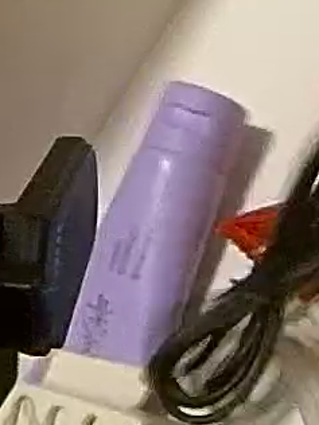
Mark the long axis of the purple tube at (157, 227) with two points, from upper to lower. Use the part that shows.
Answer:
(207, 89) and (106, 363)
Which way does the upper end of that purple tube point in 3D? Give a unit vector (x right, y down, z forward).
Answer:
[0.34, -0.94, 0.08]
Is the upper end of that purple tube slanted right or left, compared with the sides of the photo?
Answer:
right
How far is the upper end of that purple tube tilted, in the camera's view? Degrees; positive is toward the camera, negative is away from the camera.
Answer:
-4
